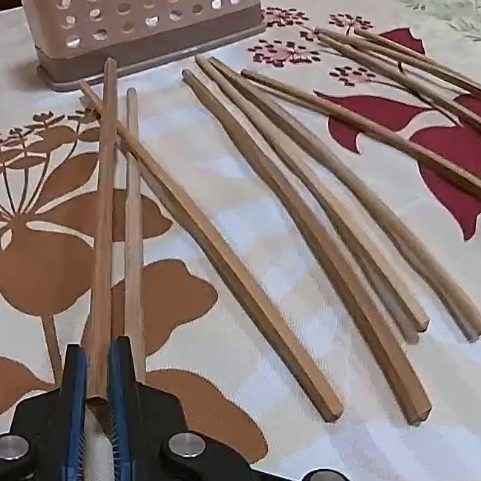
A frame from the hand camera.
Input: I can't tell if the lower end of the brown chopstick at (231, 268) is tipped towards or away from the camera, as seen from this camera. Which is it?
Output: towards the camera
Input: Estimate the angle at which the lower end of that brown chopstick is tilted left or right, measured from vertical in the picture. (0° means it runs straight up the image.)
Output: 37° right
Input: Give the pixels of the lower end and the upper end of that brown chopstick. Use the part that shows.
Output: (336, 419) and (116, 123)
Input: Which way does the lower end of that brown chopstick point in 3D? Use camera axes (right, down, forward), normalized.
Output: [0.53, 0.63, -0.57]
